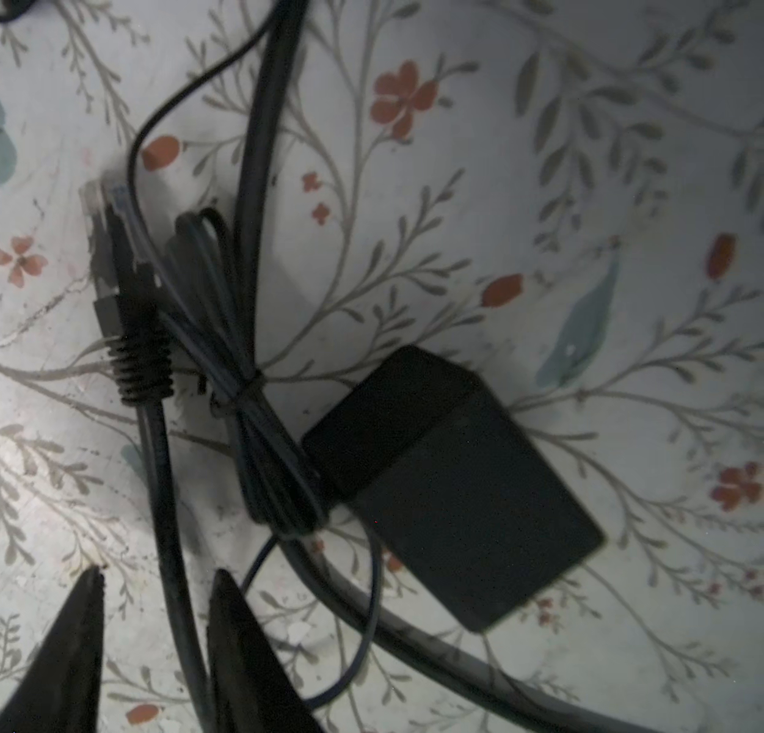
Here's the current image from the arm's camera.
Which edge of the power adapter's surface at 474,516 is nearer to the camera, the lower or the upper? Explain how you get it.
Normal (right, down, forward): x=0.48, y=0.29, z=-0.83
Result: the upper edge

